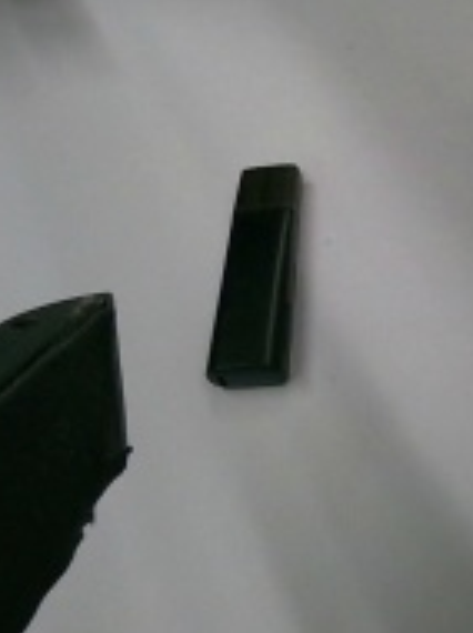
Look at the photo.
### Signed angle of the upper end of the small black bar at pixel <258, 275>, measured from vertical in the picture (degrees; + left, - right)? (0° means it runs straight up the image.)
-6

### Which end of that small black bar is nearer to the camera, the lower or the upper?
the lower end

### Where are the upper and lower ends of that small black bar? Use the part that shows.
<271, 161> and <246, 390>

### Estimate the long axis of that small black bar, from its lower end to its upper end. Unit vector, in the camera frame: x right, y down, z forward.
[0.10, -0.86, 0.50]

